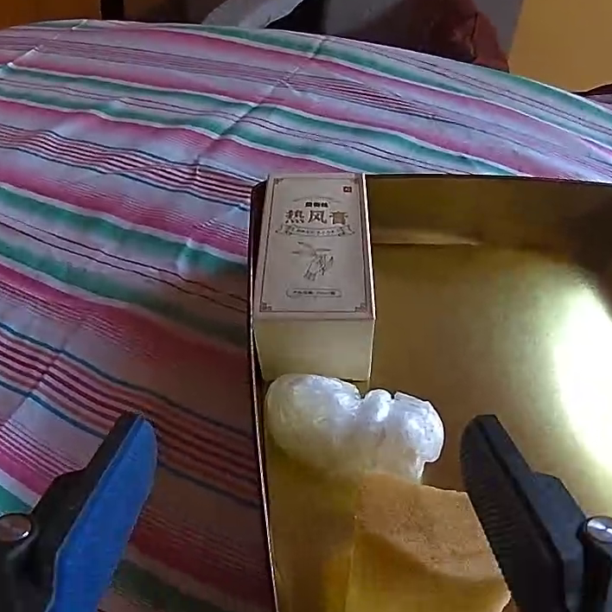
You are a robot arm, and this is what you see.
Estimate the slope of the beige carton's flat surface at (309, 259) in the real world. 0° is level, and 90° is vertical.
6 degrees
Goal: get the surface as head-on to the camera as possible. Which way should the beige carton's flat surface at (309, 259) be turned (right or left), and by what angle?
Turn it right by 1 degree
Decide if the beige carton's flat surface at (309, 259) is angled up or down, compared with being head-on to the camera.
Up
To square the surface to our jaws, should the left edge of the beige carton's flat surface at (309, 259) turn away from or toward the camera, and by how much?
Turn it toward the camera by 2 degrees
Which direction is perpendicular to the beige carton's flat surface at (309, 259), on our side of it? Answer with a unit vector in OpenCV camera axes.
[-0.02, -0.60, -0.80]
